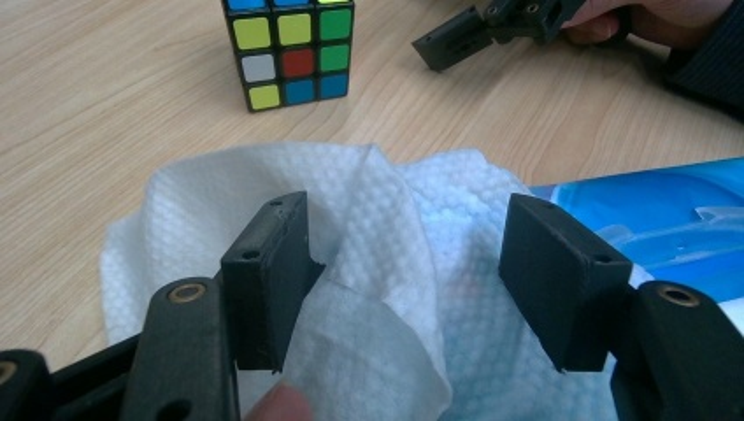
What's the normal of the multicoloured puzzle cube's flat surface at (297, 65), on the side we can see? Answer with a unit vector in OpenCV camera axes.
x=0.33, y=0.83, z=-0.45
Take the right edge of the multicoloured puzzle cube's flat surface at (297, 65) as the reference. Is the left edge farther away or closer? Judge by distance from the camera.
closer
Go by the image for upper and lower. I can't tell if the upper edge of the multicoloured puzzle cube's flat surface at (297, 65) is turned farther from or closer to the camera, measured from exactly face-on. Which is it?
closer to the camera
